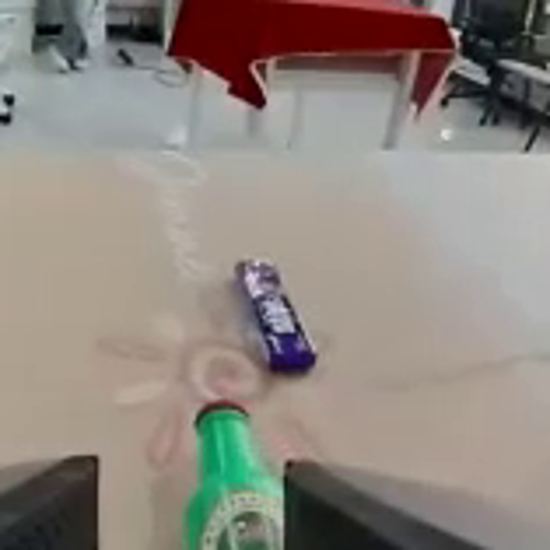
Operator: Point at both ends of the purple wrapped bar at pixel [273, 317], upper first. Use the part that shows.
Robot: [249, 258] and [298, 376]
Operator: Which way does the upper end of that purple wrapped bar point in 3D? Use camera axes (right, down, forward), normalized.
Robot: (-0.29, -0.62, 0.73)
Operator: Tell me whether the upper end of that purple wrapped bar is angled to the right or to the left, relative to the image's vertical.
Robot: Left
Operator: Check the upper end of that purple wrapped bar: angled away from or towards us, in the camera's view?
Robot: Away
